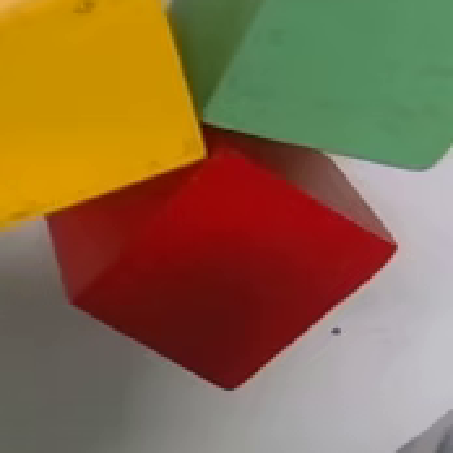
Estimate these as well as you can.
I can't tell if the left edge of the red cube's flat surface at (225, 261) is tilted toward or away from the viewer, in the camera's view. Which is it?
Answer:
toward the viewer
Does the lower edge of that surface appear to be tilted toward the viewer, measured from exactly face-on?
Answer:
no
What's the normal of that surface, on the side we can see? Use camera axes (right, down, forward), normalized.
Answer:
[0.27, 0.48, -0.83]
